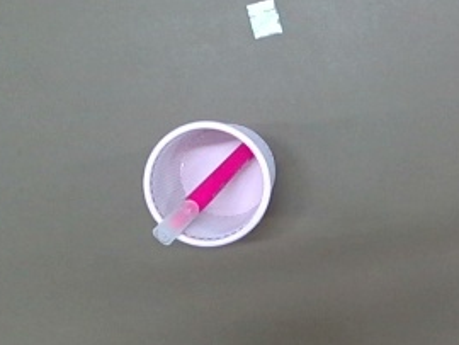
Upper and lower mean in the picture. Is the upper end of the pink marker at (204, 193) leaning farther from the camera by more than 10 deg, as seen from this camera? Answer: yes
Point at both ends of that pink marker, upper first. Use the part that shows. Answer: (249, 147) and (159, 241)
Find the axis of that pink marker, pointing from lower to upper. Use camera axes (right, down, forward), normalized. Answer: x=0.59, y=-0.63, z=0.51
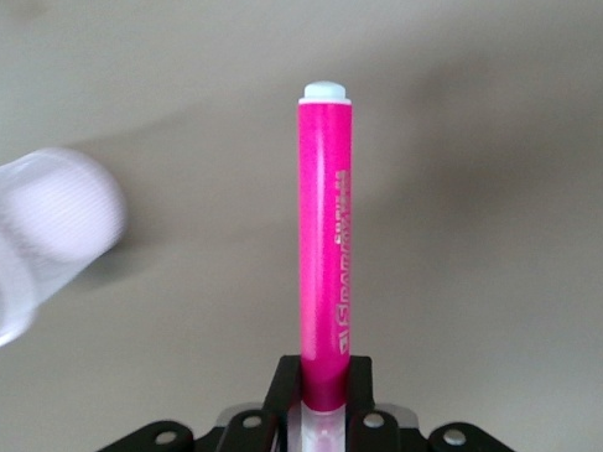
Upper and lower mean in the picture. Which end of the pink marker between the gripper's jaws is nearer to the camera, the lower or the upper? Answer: upper
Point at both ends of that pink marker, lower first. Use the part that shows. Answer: (325, 410) and (325, 82)
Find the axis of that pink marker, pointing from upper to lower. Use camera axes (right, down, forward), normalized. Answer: x=0.02, y=0.95, z=0.31
